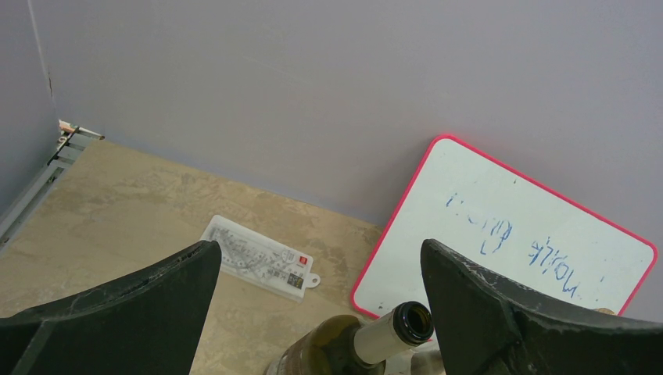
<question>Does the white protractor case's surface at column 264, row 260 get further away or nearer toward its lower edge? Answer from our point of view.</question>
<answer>nearer</answer>
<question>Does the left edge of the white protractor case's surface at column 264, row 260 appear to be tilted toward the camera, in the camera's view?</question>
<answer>yes</answer>
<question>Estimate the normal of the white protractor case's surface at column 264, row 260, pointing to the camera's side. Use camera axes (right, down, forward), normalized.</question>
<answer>(0.39, -0.58, -0.71)</answer>
